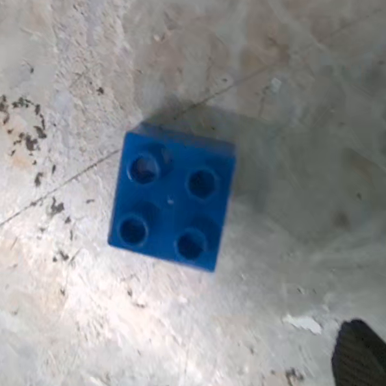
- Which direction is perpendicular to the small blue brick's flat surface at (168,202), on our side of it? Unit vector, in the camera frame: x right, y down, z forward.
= x=-0.04, y=0.24, z=-0.97
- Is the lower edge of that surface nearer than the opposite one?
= no
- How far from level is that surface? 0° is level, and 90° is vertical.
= 1°
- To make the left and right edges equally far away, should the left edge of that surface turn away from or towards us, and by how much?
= turn it 6° towards us
